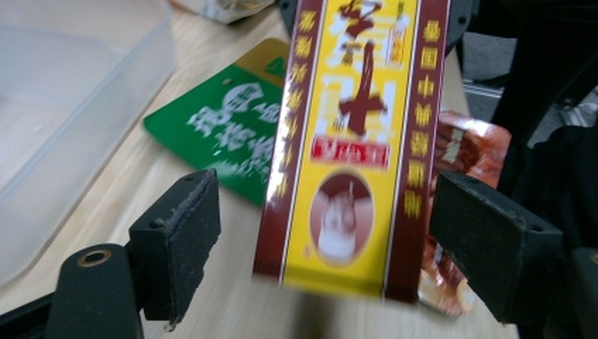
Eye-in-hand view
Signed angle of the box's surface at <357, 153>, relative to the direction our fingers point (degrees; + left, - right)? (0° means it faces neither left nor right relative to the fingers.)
6
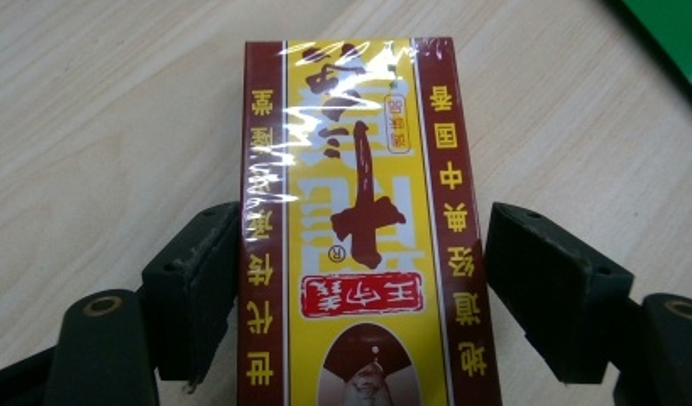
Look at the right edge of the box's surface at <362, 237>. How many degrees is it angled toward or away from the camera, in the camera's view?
Away by 5 degrees
